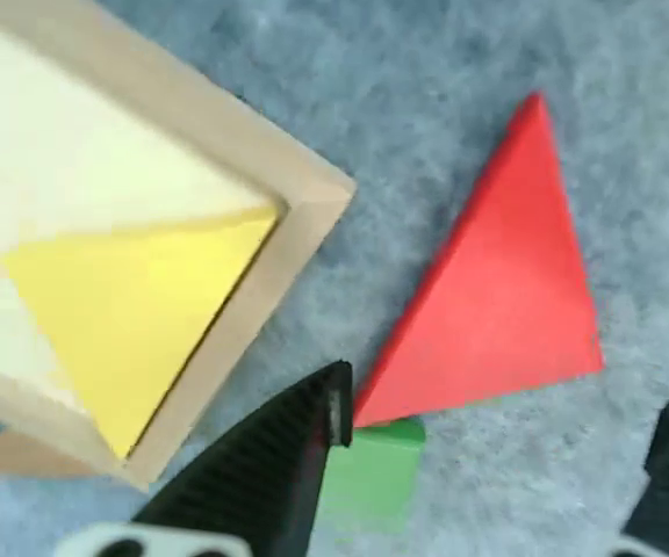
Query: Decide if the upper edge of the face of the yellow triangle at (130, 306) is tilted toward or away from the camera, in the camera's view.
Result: toward the camera
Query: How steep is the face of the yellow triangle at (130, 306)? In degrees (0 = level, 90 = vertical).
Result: 1°
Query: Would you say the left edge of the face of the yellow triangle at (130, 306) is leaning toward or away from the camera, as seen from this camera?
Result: away from the camera
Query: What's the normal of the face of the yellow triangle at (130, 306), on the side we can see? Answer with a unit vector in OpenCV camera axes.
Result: (-0.15, 0.49, -0.86)
